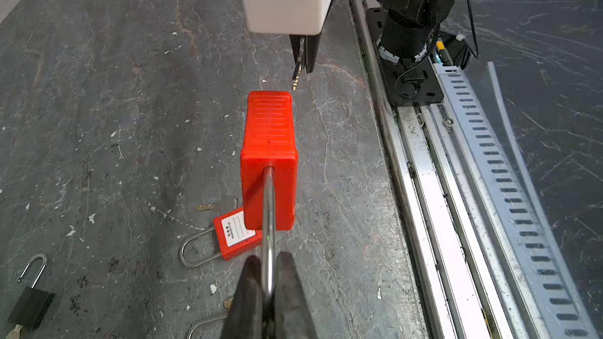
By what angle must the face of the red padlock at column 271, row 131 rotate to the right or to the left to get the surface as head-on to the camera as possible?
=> turn it 1 degree left
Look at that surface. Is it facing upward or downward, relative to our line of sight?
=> up
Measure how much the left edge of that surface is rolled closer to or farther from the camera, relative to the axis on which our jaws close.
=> 0 degrees
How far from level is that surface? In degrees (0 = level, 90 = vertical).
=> 21 degrees
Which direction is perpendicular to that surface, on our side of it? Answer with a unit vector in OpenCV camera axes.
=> x=0.07, y=-0.73, z=-0.68
